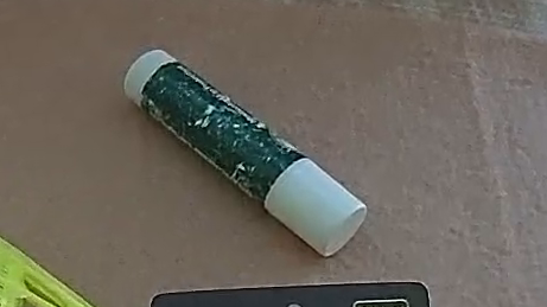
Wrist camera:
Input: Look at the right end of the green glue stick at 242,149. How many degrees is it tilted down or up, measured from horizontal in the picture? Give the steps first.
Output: Ends: right 349,239; left 133,61
Result: 39 degrees down
